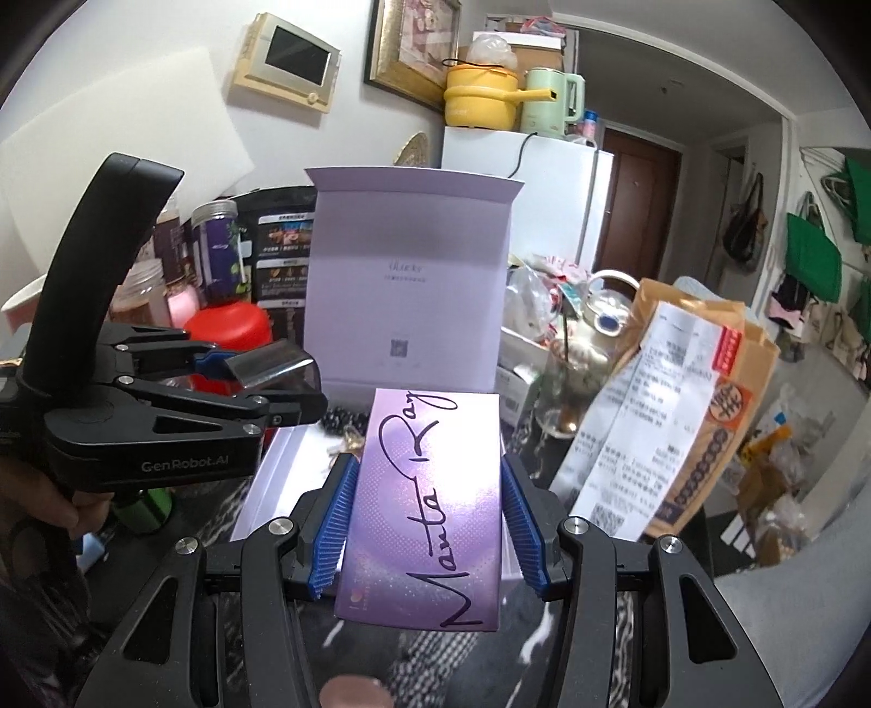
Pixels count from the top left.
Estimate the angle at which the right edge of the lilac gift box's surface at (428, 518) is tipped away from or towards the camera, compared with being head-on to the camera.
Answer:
towards by 1°
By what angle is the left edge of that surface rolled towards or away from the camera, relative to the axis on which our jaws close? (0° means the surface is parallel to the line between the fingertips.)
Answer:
away by 1°
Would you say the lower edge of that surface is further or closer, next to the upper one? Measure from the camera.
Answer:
closer
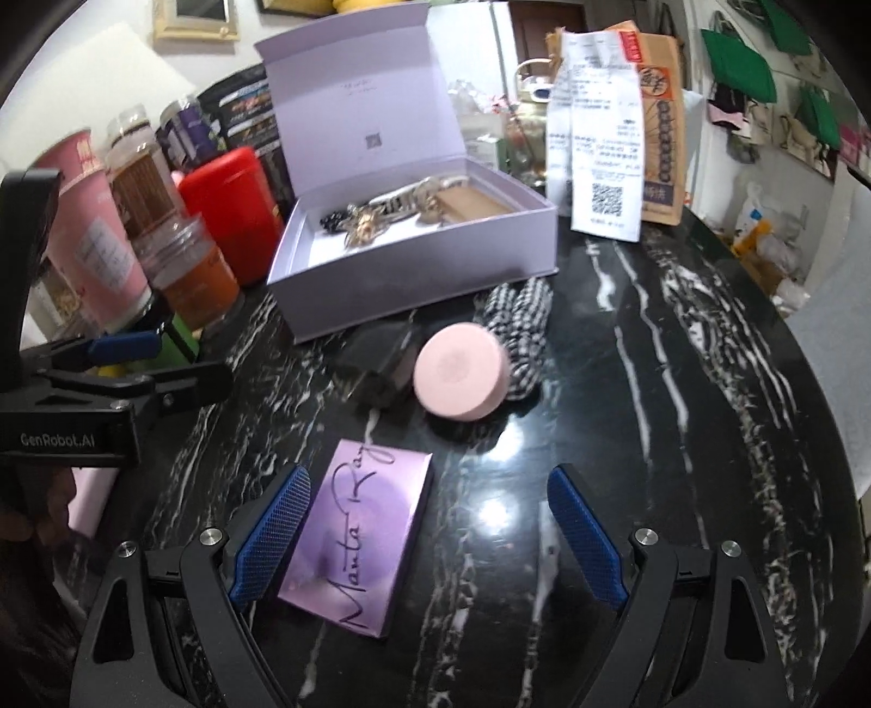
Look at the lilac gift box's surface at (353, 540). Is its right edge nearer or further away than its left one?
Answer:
nearer
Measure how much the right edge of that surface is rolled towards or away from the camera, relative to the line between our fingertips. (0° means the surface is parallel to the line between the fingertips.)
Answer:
towards by 10°
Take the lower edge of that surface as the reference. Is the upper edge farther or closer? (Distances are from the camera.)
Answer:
farther
